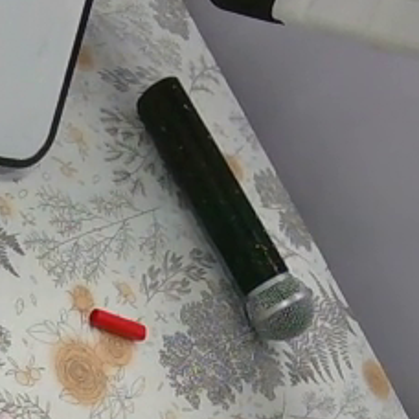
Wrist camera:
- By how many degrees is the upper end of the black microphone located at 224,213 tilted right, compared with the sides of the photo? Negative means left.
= -30
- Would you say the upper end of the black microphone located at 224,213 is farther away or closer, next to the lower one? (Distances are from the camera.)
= Farther away.
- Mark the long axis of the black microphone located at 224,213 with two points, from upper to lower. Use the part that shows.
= 150,87 and 296,336
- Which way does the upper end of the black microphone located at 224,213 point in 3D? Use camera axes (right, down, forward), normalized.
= [-0.50, -0.83, 0.24]
